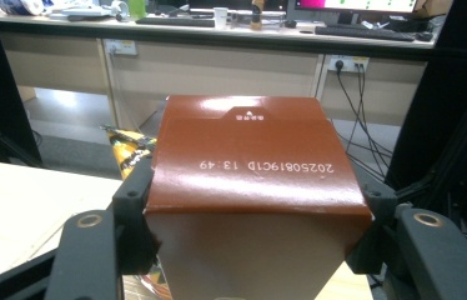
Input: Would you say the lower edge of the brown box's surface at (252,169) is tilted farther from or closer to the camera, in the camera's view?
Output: closer to the camera
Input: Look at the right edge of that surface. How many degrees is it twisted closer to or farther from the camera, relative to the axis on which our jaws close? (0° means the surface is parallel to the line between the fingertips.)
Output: 0°
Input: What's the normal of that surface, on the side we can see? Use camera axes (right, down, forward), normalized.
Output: [0.05, -0.71, -0.70]
